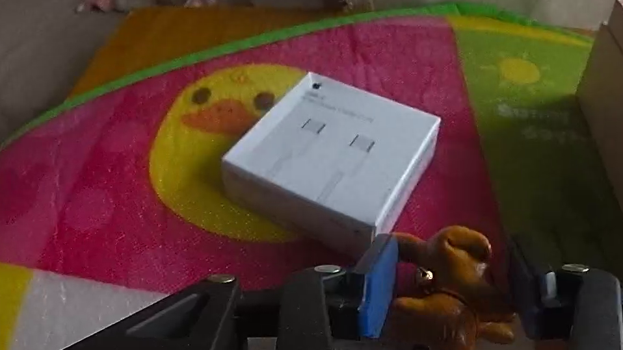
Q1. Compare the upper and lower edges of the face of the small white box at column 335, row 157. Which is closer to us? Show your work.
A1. Normal (right, down, forward): x=-0.05, y=-0.68, z=-0.73
Result: lower

